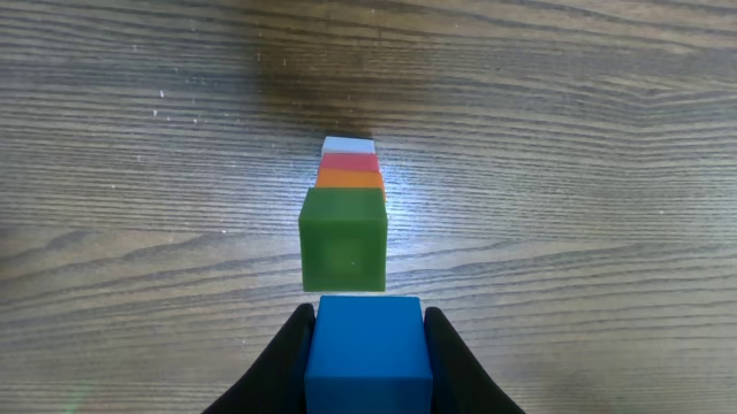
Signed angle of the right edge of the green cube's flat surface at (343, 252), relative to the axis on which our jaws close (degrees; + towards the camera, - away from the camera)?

-3

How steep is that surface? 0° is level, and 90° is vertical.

2°

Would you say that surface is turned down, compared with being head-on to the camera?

yes

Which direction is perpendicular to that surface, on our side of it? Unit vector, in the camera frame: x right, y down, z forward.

[0.05, 0.33, -0.94]

